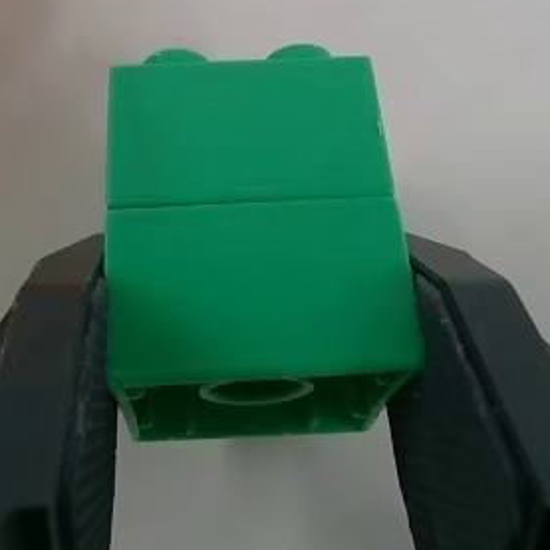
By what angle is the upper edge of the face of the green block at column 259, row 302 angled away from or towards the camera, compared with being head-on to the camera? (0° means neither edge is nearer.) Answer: Away by 21°.
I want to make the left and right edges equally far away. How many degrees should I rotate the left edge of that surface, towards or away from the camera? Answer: 0°.
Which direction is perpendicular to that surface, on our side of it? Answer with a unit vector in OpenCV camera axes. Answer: x=0.02, y=-0.38, z=-0.92
